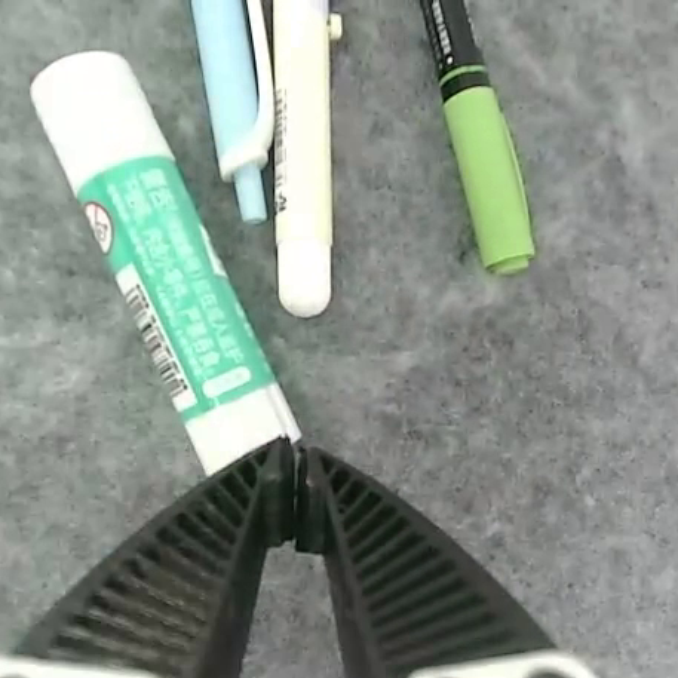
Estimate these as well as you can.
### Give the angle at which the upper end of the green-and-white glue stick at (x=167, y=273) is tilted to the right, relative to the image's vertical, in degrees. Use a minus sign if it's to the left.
-25

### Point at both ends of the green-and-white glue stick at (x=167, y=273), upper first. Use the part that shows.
(x=65, y=57) and (x=255, y=459)

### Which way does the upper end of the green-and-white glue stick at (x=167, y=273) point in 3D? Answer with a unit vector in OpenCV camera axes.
[-0.43, -0.90, 0.05]

